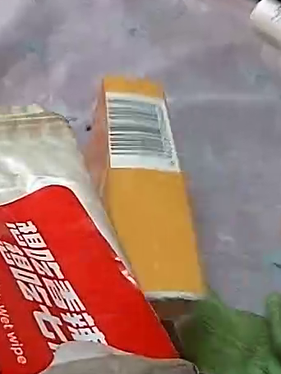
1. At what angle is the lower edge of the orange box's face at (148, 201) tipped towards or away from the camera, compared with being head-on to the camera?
43° towards the camera
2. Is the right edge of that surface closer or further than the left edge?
further
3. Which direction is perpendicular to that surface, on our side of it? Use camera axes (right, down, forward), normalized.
[0.25, -0.68, -0.69]
